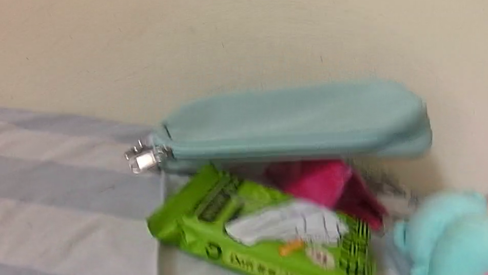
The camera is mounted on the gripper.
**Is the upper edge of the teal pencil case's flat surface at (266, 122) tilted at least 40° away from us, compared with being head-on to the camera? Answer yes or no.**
yes

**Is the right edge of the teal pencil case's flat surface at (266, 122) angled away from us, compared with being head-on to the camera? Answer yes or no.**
no

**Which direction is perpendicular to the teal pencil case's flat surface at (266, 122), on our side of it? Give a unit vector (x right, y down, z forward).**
(-0.20, -0.84, -0.50)

